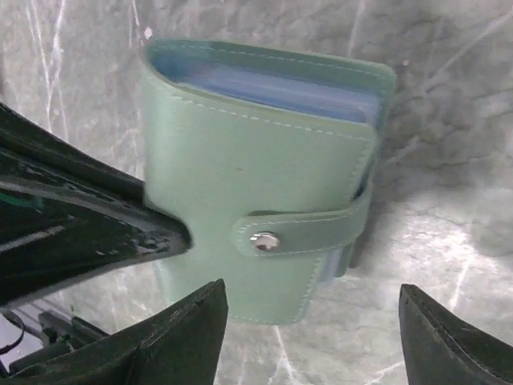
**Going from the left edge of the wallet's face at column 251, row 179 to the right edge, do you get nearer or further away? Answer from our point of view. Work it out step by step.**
Normal (right, down, forward): x=-0.24, y=0.61, z=-0.76
Result: Nearer.

